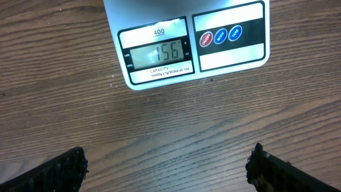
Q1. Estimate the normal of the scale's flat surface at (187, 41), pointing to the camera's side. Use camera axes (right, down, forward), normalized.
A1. (0.00, 0.31, -0.95)

